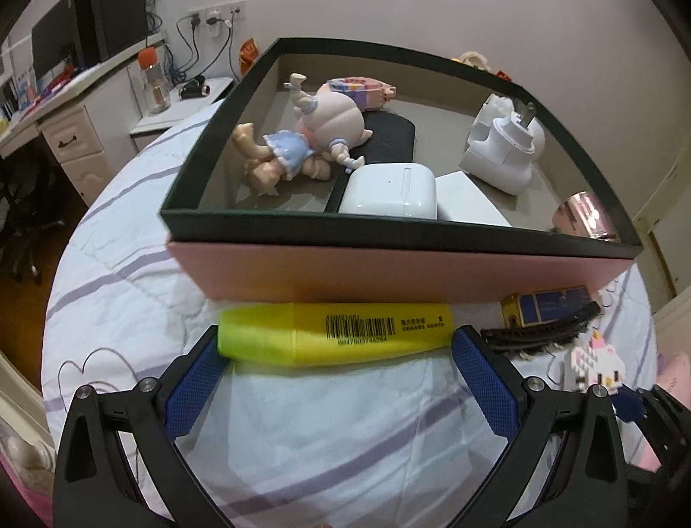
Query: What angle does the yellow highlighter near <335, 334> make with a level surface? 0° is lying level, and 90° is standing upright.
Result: 4 degrees
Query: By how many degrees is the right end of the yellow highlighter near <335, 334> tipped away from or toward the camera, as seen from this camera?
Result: Away from the camera by 12 degrees
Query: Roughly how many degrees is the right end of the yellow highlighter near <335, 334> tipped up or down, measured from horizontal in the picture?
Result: Up by 2 degrees
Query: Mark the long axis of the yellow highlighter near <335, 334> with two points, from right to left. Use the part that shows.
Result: <453, 325> and <217, 333>
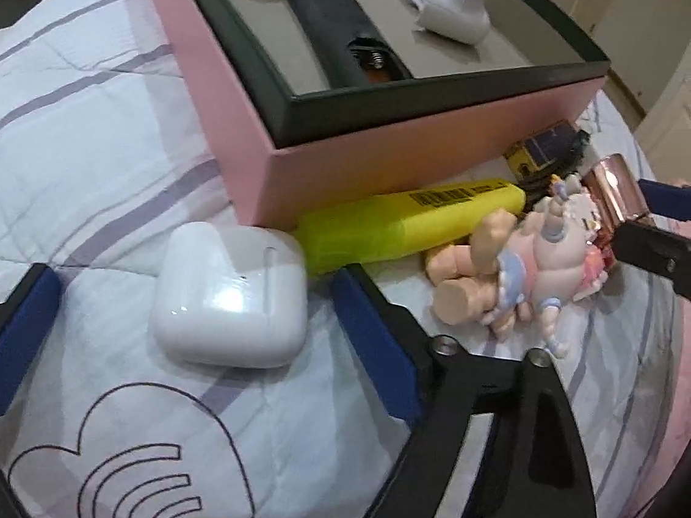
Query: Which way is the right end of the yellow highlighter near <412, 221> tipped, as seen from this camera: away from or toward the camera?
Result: Away from the camera
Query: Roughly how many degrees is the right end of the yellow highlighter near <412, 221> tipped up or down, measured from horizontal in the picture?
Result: Up by 16 degrees
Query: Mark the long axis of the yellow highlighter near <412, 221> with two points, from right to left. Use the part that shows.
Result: <523, 186> and <297, 249>
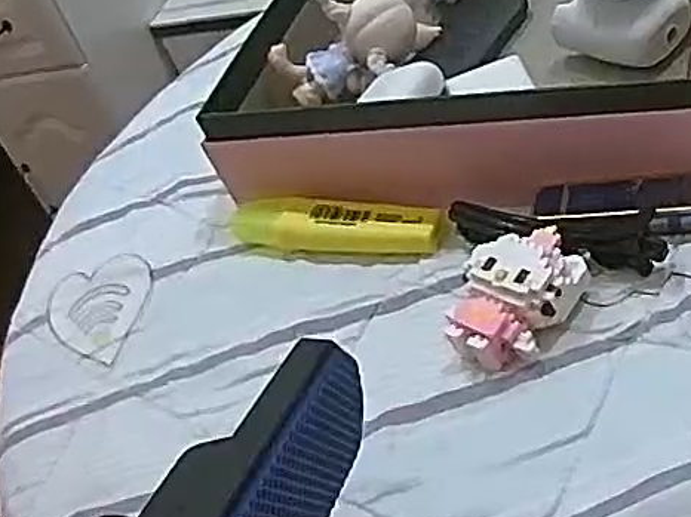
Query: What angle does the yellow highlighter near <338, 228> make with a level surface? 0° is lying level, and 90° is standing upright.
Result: 3 degrees
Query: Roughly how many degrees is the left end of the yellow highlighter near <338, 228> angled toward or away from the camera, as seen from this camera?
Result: Away from the camera by 29 degrees
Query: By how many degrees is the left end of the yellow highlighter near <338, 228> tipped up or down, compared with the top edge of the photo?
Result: Up by 4 degrees
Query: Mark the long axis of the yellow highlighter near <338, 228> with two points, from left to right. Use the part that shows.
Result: <232, 220> and <444, 235>
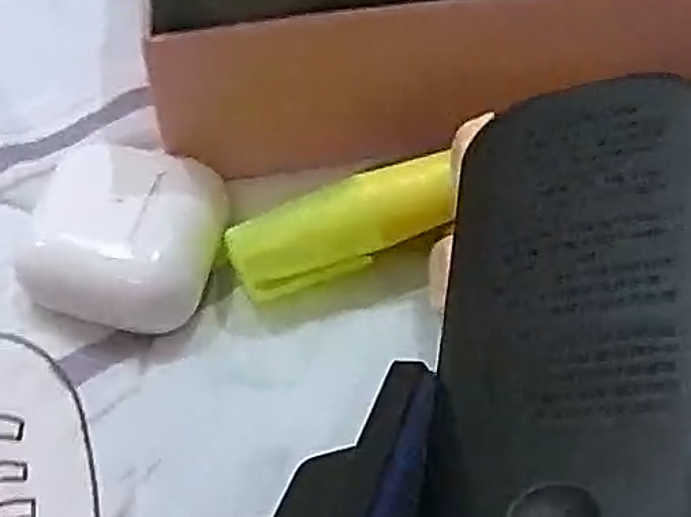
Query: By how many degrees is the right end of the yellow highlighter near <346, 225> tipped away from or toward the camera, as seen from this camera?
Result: Away from the camera by 13 degrees
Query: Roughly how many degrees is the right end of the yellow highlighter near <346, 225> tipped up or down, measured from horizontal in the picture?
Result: Up by 23 degrees
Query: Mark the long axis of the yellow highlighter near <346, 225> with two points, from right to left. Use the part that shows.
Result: <461, 176> and <233, 274>
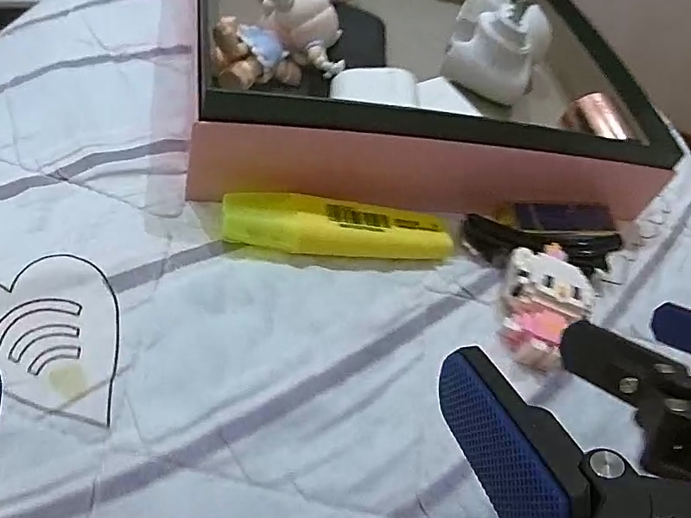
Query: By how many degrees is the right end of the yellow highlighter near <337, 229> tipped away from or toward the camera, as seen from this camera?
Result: Away from the camera by 20 degrees
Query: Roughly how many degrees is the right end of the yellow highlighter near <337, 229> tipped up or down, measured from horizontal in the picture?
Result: Down by 8 degrees
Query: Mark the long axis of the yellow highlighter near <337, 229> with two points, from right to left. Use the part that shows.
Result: <453, 245> and <221, 213>
